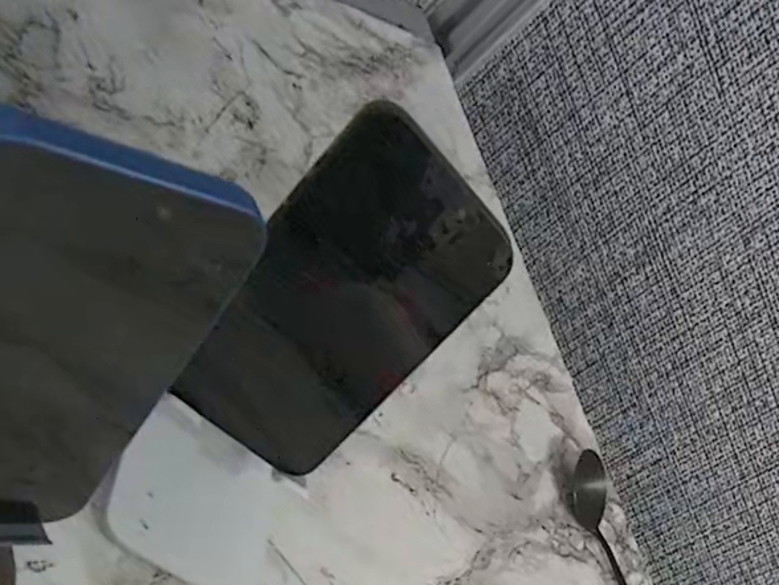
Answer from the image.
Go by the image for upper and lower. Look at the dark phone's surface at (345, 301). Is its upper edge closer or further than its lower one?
Closer.
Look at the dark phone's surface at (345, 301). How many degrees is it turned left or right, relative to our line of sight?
Left by 2°.
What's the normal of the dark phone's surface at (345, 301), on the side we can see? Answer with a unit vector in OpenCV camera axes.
[0.00, 0.45, -0.89]
